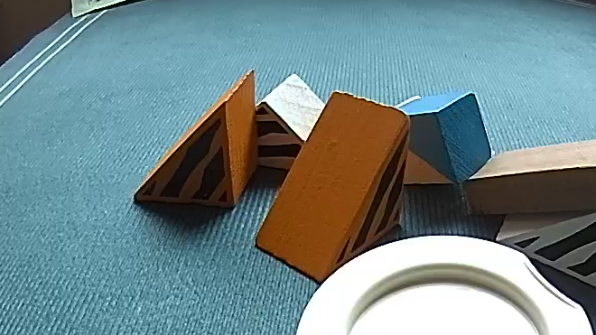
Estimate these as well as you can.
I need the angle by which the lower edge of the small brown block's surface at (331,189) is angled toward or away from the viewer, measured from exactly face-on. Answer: 20 degrees toward
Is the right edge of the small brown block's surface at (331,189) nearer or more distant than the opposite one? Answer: nearer
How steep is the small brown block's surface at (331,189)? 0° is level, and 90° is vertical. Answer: 44 degrees
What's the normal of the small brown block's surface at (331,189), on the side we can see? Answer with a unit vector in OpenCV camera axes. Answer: x=-0.50, y=-0.34, z=-0.80
